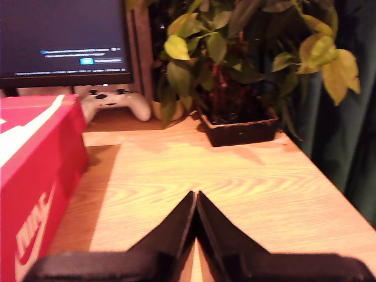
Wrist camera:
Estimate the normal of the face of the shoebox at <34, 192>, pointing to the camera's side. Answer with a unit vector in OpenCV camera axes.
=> x=1.00, y=0.00, z=0.08
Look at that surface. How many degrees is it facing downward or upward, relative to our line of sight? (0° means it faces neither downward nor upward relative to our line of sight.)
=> down by 4°
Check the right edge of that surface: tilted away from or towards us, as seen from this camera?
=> away
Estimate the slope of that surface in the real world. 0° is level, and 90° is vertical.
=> 86°
